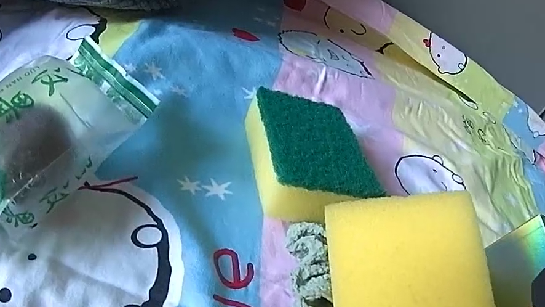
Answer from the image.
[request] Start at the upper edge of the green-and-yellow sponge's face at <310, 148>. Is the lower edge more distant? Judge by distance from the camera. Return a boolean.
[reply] false
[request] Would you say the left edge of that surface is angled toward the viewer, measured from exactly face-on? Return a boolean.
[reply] true
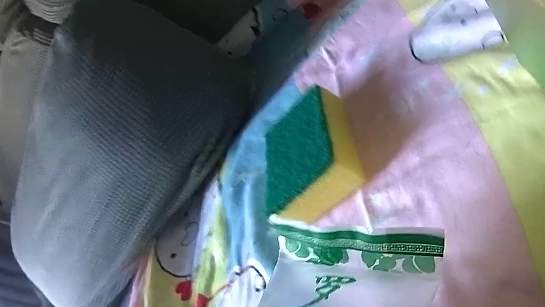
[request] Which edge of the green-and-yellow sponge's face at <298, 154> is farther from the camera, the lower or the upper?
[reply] upper
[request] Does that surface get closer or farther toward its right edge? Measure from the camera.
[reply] closer
